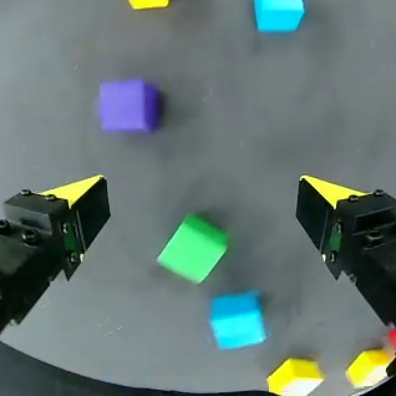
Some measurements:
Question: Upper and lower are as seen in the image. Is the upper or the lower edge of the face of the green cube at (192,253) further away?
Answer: Lower

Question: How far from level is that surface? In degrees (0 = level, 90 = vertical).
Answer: 0 deg

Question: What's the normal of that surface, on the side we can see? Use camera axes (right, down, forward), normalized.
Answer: [-0.11, 0.15, -0.98]

